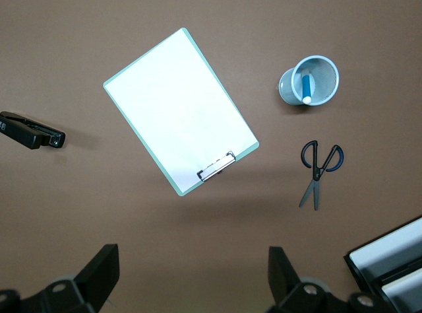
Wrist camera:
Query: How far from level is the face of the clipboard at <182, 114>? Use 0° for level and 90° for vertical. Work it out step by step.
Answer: Normal (right, down, forward): x=-0.01, y=0.12, z=-0.99
Up: x=-0.01, y=0.12, z=-0.99
Result: 0 deg.
